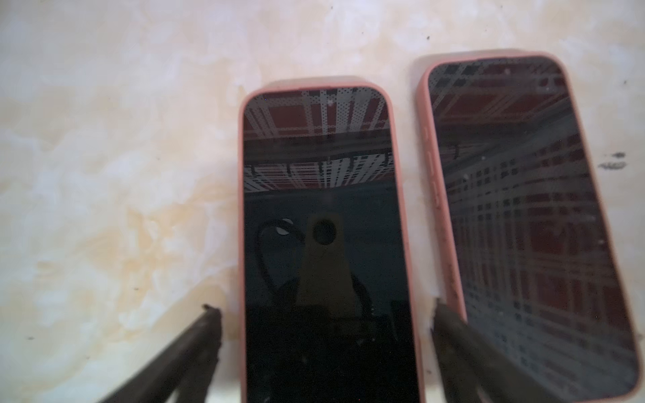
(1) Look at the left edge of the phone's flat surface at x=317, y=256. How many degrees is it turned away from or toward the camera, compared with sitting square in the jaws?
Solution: 0 degrees.
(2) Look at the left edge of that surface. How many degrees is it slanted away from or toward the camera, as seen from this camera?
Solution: Away from the camera by 1 degree.
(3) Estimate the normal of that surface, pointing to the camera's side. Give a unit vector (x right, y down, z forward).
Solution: [0.00, -0.13, -0.99]
